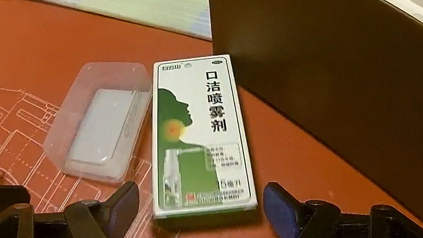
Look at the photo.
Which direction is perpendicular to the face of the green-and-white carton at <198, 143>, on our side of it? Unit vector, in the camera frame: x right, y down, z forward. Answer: x=-0.06, y=-0.57, z=-0.82
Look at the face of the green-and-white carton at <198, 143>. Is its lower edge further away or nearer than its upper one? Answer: nearer
